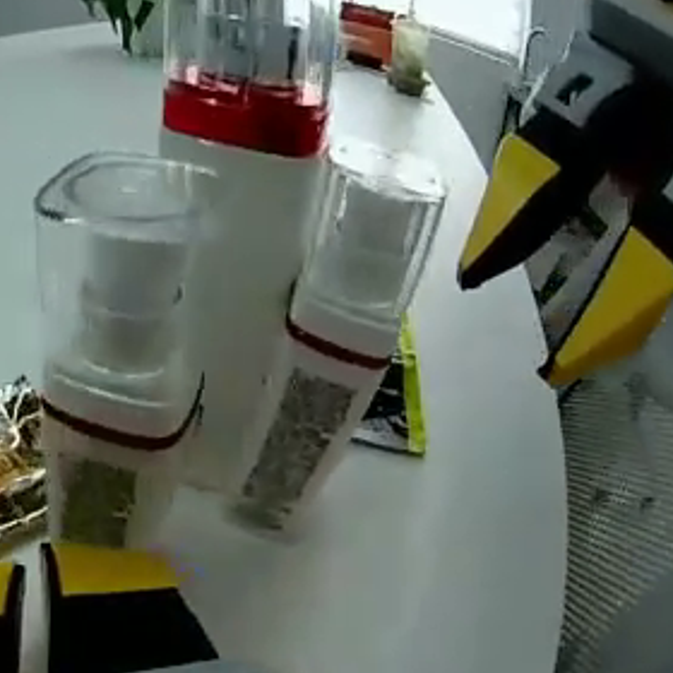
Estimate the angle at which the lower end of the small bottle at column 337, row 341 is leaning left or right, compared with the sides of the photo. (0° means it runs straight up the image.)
20° left
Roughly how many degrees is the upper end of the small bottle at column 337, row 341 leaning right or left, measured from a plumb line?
0°
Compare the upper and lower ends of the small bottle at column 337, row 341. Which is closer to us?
Upper
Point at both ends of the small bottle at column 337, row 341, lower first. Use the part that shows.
column 252, row 524 and column 391, row 147
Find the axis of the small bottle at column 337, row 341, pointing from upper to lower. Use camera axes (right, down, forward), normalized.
[-0.30, 0.78, 0.55]
